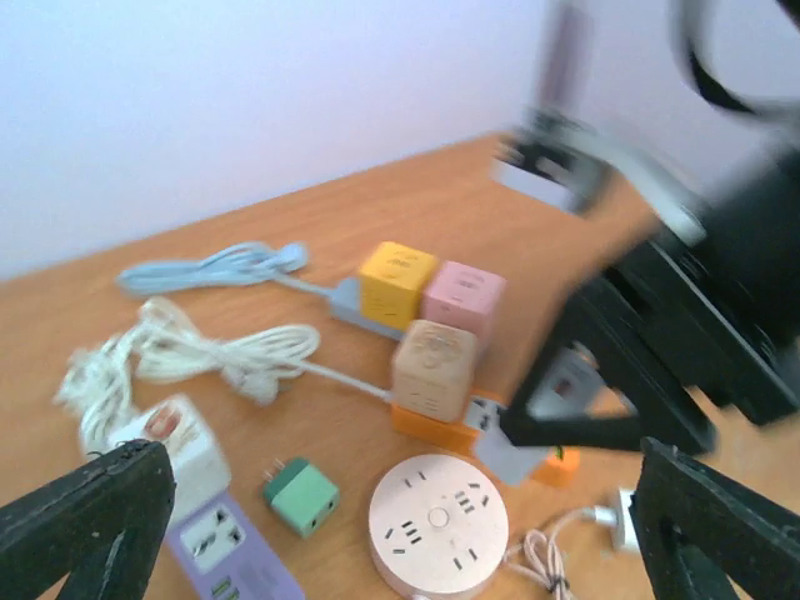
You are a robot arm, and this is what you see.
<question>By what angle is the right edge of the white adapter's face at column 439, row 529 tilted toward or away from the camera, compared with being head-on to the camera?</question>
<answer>6 degrees away</answer>
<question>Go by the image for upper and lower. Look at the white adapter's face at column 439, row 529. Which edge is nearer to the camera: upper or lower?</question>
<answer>lower</answer>
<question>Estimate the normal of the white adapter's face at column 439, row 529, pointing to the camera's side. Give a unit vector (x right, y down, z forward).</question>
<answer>[0.03, -0.74, -0.67]</answer>
